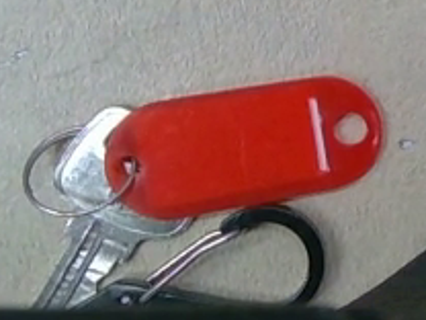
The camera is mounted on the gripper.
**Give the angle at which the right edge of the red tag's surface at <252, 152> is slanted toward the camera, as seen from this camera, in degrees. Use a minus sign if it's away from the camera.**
7

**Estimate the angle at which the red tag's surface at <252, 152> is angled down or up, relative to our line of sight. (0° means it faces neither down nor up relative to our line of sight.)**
Down by 4 deg.

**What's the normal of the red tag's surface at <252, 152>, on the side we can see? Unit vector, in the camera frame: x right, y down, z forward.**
(-0.16, 0.07, -0.98)

